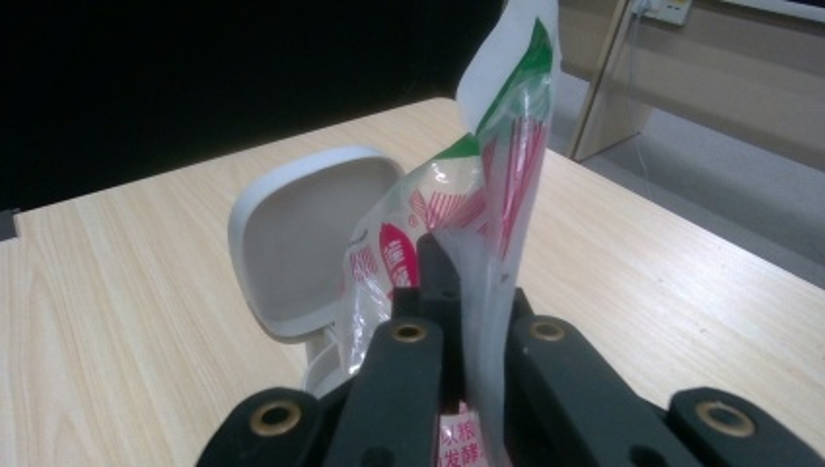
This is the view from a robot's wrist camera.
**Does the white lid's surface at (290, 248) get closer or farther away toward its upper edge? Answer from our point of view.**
closer

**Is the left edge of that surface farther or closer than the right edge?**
closer

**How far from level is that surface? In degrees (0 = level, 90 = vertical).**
86 degrees

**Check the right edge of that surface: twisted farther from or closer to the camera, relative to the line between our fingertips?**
farther

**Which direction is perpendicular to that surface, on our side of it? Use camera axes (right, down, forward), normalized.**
x=0.68, y=0.47, z=-0.57

